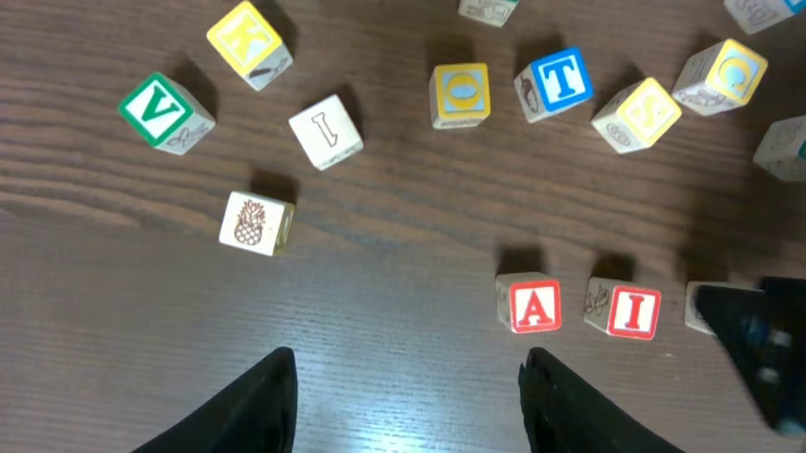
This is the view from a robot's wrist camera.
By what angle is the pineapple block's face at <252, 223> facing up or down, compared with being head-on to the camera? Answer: down by 3 deg
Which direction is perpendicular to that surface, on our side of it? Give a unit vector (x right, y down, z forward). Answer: x=0.05, y=0.05, z=-1.00
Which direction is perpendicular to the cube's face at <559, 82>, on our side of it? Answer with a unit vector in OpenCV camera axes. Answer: x=0.03, y=0.04, z=-1.00
